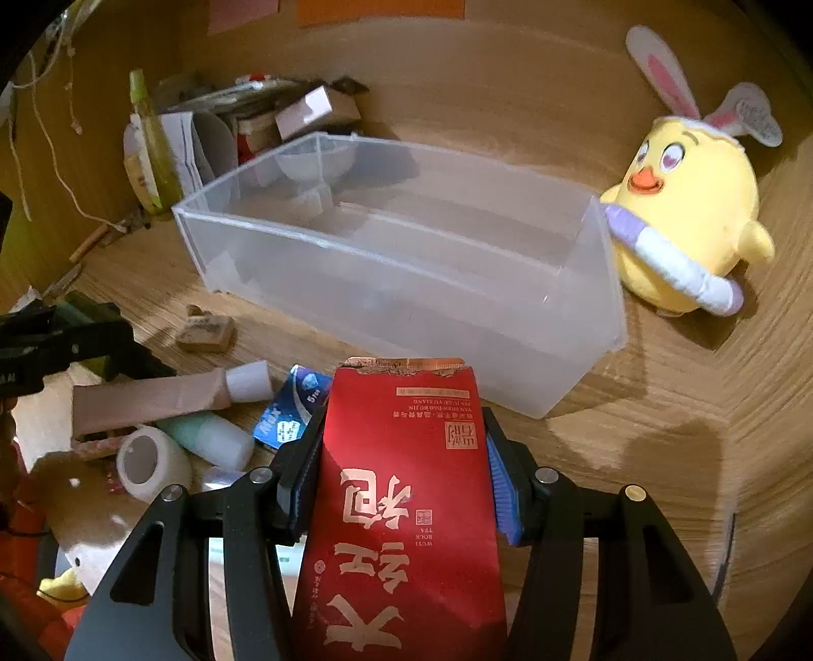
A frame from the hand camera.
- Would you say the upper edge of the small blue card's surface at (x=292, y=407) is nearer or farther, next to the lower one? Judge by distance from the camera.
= farther
